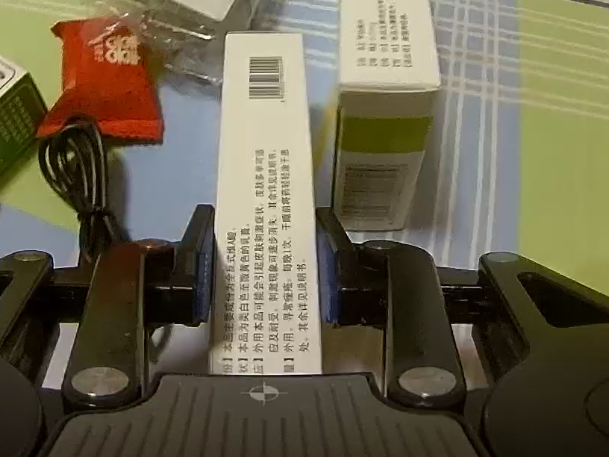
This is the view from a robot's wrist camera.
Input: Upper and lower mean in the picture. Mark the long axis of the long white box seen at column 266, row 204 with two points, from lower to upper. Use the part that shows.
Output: column 268, row 375 and column 263, row 32
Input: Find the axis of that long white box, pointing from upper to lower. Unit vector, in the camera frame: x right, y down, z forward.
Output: x=0.05, y=0.88, z=-0.47
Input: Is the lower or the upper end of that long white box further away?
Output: Upper
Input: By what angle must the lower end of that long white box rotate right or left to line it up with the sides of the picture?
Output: Turn it left by 1 deg
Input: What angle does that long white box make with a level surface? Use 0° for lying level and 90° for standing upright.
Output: 3 deg
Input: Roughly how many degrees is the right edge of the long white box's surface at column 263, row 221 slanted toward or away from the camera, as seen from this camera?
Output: Toward by 4 deg
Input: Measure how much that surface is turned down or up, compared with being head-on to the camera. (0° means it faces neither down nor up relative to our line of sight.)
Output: Up by 29 deg
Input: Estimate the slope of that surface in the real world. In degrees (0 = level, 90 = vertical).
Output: 3 deg
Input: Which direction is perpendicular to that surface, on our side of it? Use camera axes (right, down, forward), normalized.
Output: x=0.00, y=-0.47, z=-0.88
